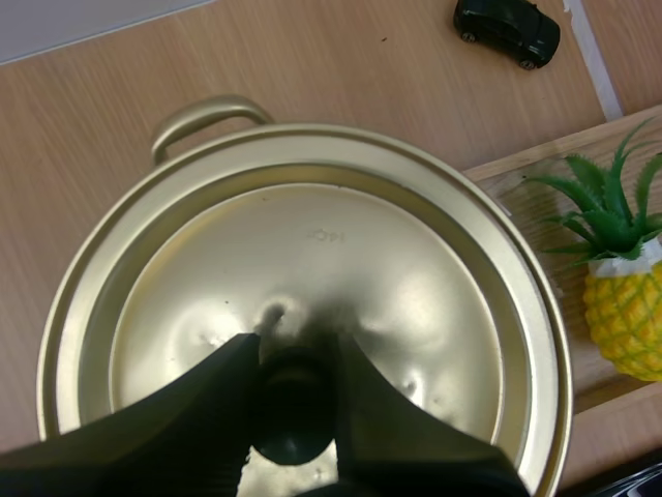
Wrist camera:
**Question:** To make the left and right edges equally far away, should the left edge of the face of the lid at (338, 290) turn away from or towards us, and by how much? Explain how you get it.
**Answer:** Normal (right, down, forward): x=-0.02, y=-0.02, z=-1.00
Result: 0 degrees

